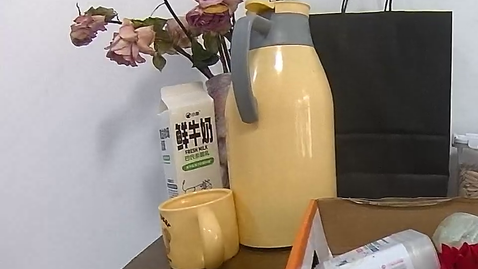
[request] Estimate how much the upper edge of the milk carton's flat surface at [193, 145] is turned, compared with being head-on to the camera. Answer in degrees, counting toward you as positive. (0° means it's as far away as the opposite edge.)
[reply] -2
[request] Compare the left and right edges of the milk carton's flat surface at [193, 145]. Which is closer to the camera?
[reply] Left
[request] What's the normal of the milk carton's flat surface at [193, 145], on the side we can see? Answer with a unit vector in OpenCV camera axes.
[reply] (0.42, -0.04, -0.91)
